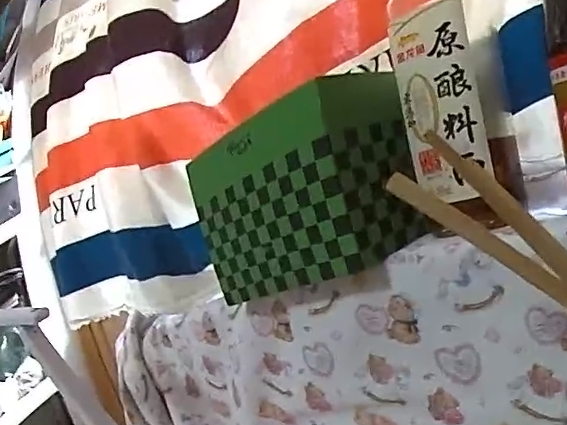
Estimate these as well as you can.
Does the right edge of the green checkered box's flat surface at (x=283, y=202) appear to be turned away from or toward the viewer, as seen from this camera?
toward

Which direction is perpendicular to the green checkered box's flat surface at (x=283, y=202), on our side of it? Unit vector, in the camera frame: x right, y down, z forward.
(-0.71, 0.27, -0.65)

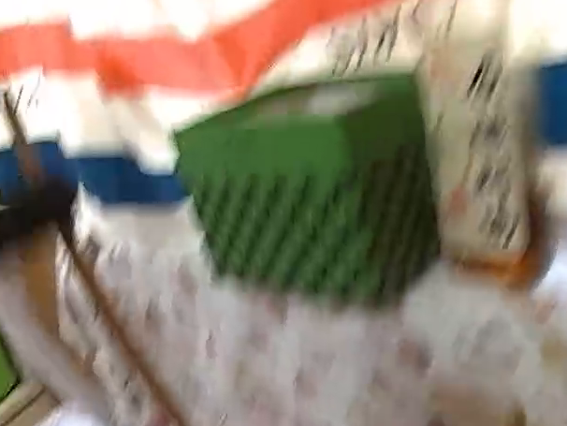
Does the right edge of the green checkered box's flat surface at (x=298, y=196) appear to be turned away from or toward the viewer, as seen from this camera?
toward

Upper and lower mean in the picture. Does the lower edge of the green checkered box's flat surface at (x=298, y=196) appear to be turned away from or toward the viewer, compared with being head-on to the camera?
away

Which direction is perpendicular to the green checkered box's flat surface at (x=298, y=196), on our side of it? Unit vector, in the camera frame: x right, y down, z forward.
(-0.66, 0.43, -0.61)

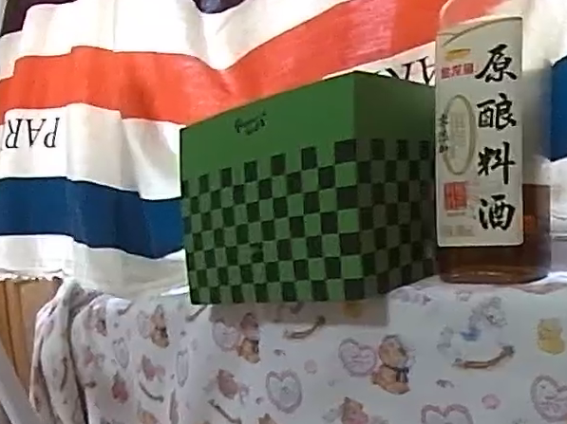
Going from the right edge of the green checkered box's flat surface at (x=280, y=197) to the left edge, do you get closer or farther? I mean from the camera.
farther

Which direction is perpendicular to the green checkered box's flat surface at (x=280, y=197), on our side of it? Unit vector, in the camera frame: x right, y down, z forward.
(-0.70, 0.09, -0.71)

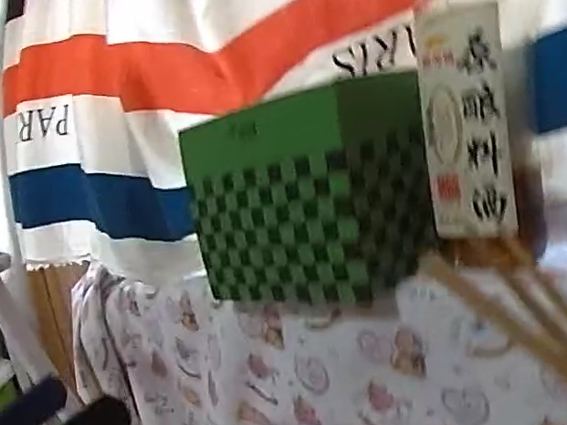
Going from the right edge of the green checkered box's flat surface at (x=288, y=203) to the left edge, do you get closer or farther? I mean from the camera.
farther

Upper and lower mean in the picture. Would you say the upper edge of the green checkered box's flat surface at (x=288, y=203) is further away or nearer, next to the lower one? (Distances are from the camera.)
nearer

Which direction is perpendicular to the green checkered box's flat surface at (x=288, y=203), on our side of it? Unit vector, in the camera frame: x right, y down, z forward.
(-0.69, 0.30, -0.66)

